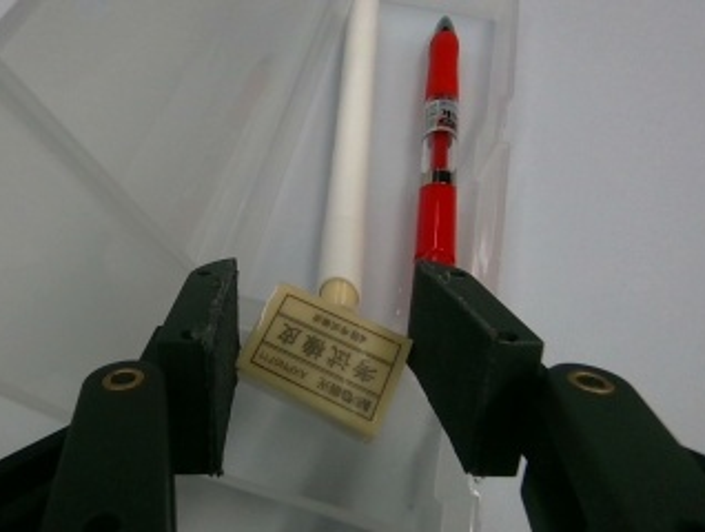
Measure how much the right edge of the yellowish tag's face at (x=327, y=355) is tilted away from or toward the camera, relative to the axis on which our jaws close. Toward by 3°.
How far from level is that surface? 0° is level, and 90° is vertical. 10°.
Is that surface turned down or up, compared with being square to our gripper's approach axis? Up.
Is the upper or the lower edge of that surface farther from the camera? Upper.
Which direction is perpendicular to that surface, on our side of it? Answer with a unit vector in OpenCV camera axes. (0.08, -0.32, -0.94)
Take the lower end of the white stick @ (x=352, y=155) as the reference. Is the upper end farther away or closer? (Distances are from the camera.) Farther away.
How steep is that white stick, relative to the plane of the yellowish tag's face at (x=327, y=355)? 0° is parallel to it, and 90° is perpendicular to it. 11°.
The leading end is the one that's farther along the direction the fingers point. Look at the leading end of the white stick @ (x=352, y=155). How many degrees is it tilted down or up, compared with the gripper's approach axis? Up by 43°.
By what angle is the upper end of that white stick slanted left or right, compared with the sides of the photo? Right by 5°.
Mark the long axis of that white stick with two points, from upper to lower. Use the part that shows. (x=365, y=0) and (x=340, y=292)
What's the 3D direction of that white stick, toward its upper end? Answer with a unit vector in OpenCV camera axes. (0.06, -0.86, 0.50)
